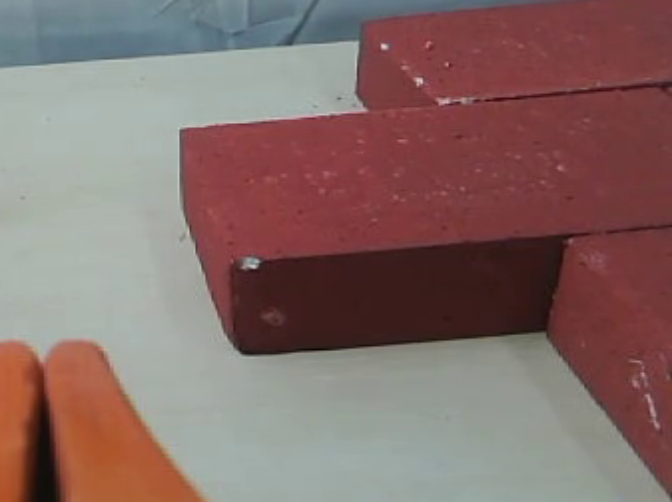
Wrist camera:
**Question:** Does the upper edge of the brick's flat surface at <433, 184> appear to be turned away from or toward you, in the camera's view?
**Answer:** Away

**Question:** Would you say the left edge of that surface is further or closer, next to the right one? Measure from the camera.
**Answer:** Closer

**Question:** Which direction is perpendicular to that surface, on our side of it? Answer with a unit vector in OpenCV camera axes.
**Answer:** [0.08, -0.83, -0.56]

